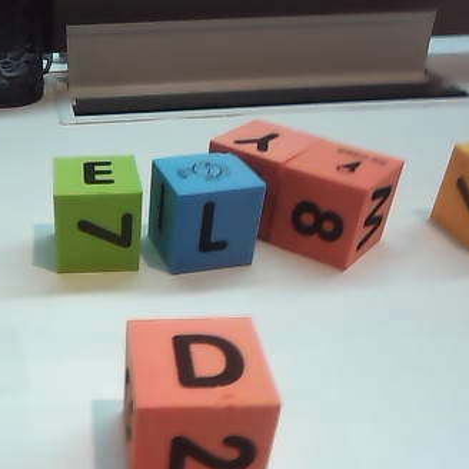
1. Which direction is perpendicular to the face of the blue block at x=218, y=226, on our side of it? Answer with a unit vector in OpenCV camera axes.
[0.38, 0.48, -0.79]
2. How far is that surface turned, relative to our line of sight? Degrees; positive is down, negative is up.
30
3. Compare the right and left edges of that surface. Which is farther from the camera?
right
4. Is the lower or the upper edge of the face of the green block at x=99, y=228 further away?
lower
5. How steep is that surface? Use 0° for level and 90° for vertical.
90°
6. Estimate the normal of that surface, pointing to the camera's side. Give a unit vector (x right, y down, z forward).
[0.23, 0.49, -0.84]
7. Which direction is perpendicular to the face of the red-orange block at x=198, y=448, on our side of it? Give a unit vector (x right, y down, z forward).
[0.20, 0.49, -0.85]
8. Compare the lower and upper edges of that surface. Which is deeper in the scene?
lower
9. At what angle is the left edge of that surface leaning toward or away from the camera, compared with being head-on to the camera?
12° toward
